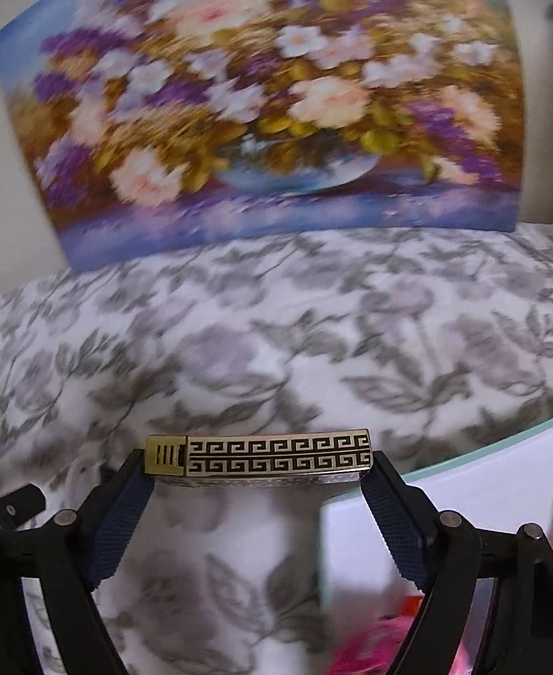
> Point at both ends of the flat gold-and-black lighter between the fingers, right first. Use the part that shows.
372,452 and 144,461
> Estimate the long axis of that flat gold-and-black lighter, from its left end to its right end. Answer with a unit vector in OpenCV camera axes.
(1.00, -0.04, 0.07)
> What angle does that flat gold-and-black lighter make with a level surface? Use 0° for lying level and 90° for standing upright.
9 degrees
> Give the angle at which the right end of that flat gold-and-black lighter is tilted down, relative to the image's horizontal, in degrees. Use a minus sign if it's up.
-2
